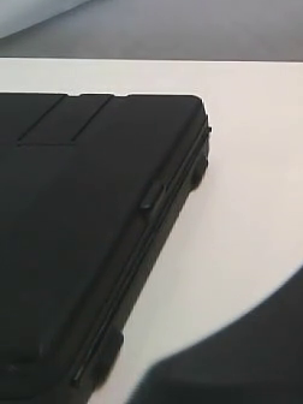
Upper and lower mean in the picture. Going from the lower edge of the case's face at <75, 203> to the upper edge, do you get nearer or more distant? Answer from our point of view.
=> More distant.
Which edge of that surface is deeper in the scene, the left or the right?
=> Left.
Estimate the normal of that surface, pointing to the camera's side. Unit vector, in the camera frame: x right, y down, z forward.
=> [-0.13, -0.82, -0.56]
